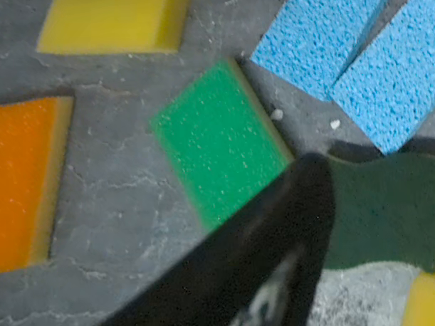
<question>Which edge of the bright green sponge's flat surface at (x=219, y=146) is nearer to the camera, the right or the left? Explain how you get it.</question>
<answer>Normal (right, down, forward): x=-0.54, y=0.02, z=-0.84
Result: right</answer>
